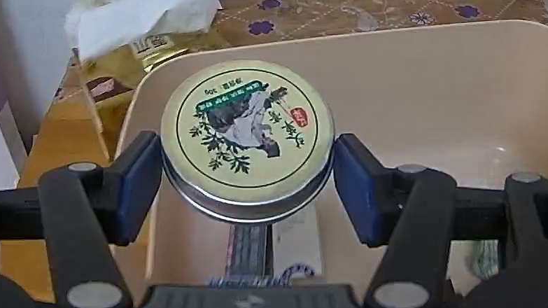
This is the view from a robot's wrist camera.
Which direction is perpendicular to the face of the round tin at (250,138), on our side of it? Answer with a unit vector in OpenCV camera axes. x=0.06, y=-0.46, z=-0.89
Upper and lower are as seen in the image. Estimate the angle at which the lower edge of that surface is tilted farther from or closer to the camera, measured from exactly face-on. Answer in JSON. {"direction": "closer", "degrees": 29}
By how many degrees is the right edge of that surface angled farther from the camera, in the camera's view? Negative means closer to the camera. 1
